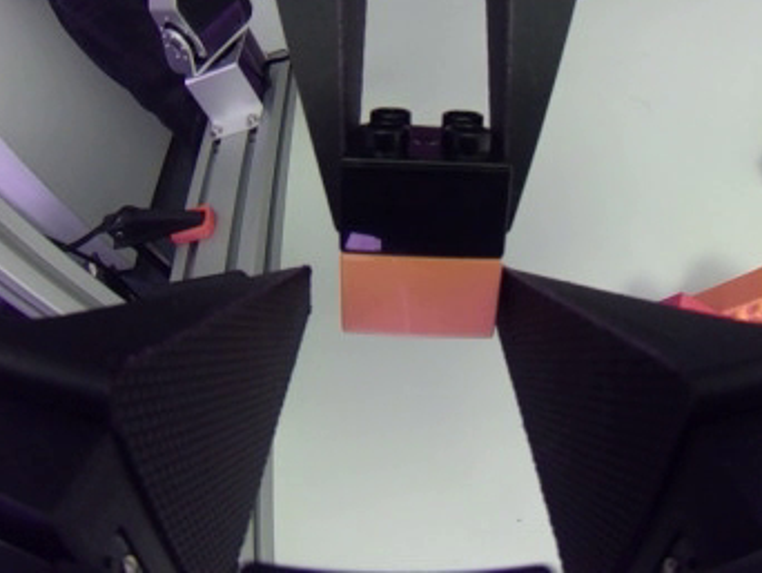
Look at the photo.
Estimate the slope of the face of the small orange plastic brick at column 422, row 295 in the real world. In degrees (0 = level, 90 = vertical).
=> 56°
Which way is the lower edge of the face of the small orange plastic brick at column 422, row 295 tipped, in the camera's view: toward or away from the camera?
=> away from the camera
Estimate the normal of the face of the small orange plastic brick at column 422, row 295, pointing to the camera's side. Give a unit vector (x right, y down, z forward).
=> x=-0.08, y=0.45, z=-0.89
